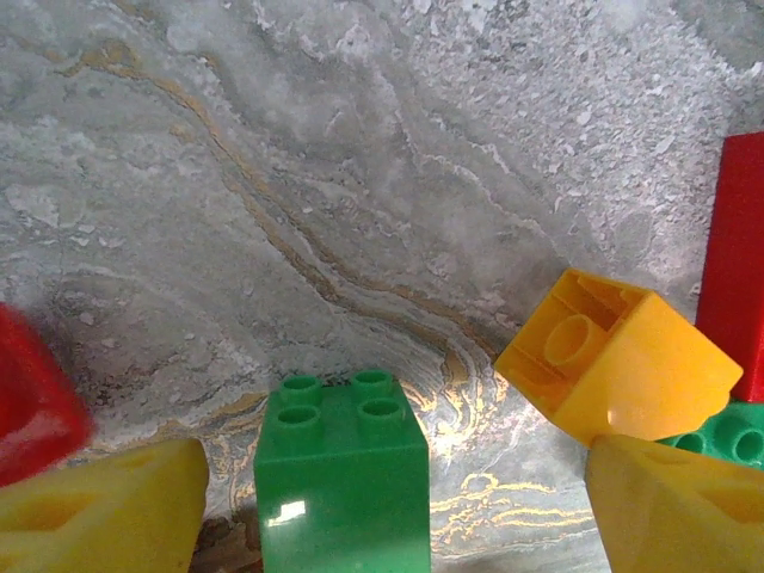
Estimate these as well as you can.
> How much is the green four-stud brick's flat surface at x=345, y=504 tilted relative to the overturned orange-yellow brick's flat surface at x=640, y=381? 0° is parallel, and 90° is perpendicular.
2°
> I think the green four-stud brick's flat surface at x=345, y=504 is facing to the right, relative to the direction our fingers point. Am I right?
Yes
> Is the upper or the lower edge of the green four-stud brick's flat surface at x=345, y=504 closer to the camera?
The upper edge
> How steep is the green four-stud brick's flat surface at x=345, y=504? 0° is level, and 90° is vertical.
2°
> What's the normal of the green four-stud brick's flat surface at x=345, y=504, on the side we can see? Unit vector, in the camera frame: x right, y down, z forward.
x=0.13, y=0.14, z=-0.98
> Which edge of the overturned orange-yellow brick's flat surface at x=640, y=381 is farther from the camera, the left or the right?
The right edge
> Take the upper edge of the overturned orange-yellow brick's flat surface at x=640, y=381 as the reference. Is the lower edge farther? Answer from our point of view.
Yes
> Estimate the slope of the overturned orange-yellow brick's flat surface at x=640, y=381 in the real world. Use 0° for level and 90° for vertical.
4°
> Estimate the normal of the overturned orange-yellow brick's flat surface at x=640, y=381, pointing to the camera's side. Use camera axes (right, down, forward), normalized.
x=0.09, y=0.14, z=-0.99
